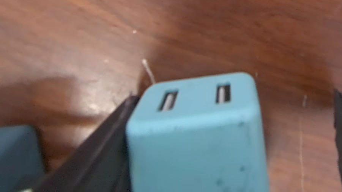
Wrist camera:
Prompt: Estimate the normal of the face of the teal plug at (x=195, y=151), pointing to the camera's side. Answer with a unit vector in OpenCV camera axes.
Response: (-0.18, 0.43, -0.88)

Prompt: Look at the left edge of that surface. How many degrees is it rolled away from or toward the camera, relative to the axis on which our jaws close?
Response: 1 degree toward

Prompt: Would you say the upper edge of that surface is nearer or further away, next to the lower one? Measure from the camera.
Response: nearer

